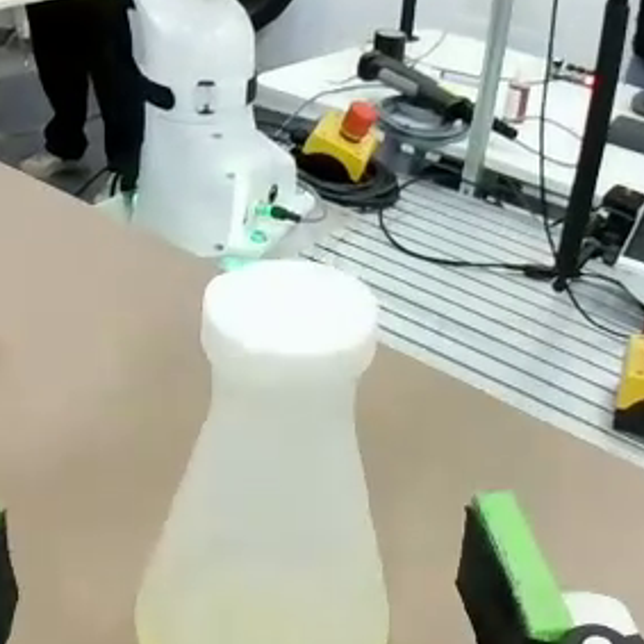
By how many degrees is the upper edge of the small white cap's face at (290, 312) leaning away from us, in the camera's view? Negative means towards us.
55
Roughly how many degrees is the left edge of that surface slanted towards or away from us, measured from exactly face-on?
4 degrees towards
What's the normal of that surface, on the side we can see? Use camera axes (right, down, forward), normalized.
(0.06, -0.81, -0.58)
